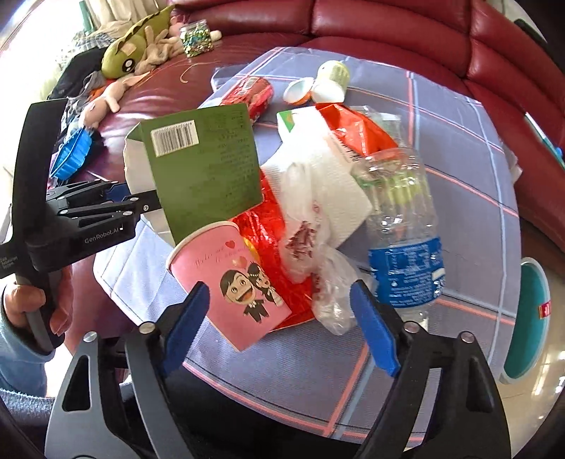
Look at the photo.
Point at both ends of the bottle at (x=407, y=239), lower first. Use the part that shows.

(x=411, y=331) and (x=388, y=149)

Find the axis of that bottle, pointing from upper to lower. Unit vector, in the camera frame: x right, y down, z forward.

[0.12, 0.99, -0.09]

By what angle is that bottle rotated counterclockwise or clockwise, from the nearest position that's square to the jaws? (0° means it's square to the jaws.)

8 degrees CCW

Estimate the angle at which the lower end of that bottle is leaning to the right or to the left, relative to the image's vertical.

7 degrees right

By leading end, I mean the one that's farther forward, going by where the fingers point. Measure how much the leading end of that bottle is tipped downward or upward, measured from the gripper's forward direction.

69 degrees up

